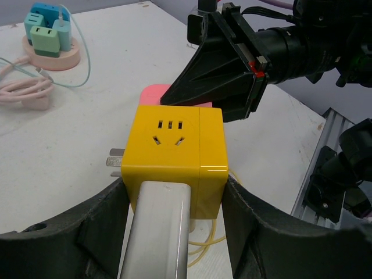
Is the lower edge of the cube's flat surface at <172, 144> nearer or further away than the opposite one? Nearer.
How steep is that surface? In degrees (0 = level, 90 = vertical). 16°.
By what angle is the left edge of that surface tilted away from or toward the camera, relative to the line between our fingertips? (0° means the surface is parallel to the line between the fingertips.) Toward the camera by 1°.
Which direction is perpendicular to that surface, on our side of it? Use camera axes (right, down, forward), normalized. x=0.02, y=-0.68, z=-0.74
